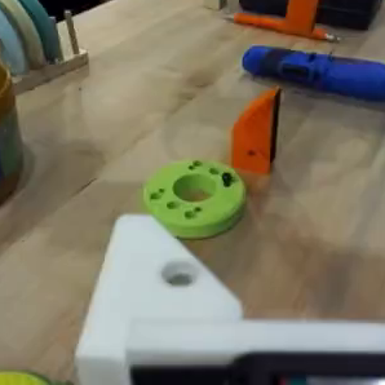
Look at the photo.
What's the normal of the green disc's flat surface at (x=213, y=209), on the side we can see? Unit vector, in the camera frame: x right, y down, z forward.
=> x=-0.06, y=-0.74, z=-0.67
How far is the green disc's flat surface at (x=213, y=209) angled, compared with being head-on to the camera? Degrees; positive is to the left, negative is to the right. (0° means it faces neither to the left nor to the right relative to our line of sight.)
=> 2
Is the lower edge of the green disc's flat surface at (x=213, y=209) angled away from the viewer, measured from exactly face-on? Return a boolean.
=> false
